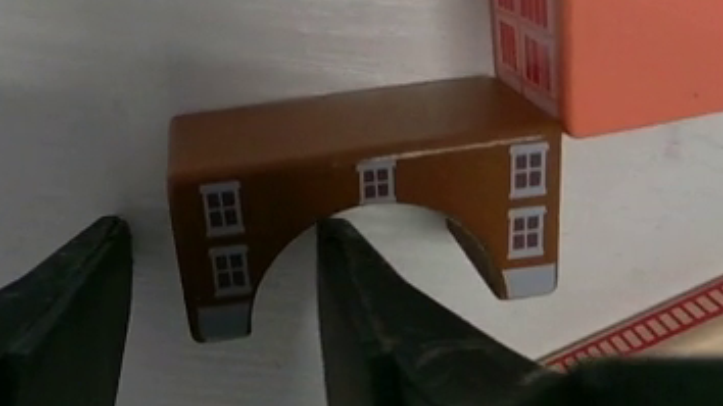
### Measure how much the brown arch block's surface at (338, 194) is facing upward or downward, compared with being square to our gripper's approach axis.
Up by 33°

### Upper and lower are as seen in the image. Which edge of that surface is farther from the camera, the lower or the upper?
Lower

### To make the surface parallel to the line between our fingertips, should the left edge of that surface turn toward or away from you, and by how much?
Turn it away from me by 4°

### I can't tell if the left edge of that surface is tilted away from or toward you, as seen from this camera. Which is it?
Toward

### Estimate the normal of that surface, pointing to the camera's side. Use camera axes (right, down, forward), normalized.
[0.18, 0.38, -0.91]

